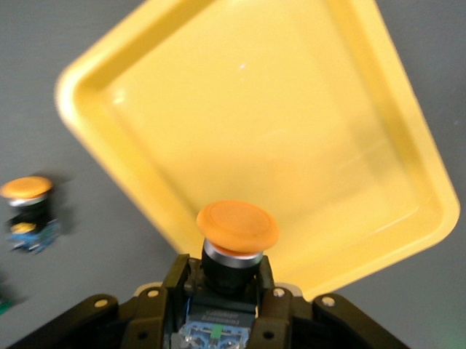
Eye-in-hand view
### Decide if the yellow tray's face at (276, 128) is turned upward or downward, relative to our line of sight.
Down

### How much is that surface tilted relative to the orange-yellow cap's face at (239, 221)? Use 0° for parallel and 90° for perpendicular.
85 deg

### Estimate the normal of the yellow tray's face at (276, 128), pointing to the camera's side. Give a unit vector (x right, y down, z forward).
[-0.03, 0.36, -0.93]

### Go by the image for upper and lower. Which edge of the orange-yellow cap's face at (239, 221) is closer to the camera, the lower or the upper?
Lower

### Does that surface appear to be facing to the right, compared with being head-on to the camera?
Yes

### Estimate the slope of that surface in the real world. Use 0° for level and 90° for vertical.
86 deg

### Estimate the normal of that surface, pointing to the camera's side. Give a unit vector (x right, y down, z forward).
[0.15, -0.88, -0.44]

